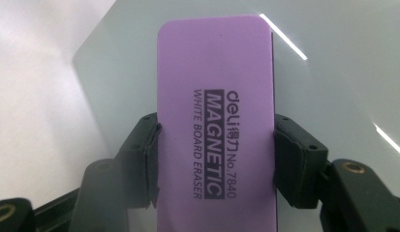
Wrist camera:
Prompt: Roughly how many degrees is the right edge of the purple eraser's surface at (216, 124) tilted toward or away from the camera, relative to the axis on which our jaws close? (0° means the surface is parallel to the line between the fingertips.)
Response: 8° toward.

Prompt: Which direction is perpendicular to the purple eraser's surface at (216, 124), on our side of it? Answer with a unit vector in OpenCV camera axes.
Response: x=-0.10, y=-0.01, z=-0.99

